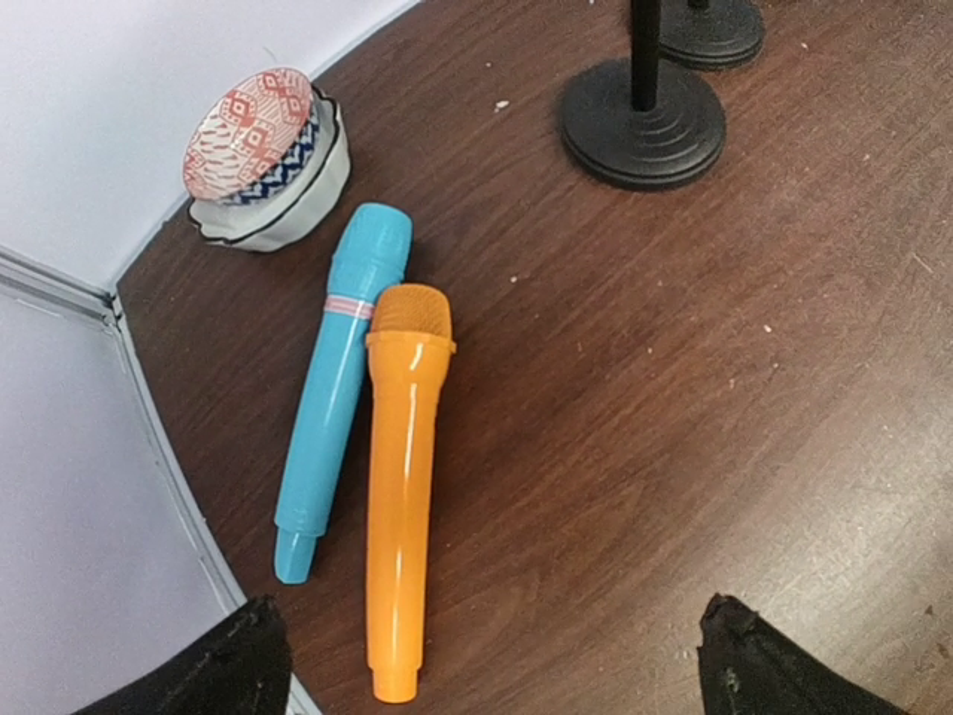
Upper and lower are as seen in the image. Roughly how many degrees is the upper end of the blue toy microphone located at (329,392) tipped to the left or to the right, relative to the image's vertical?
14° right.

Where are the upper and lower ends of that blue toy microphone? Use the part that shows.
(382,204) and (290,584)

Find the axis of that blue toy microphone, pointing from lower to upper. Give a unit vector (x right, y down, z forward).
x=0.24, y=-0.97, z=0.08

